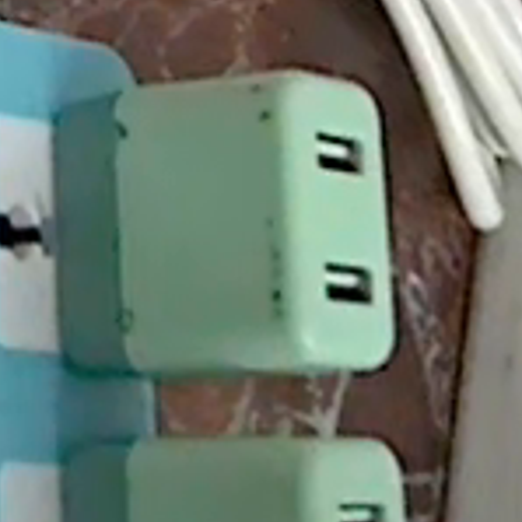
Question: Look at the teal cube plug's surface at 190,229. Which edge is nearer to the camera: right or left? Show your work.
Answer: Normal (right, down, forward): x=-0.55, y=-0.04, z=-0.83
Result: right

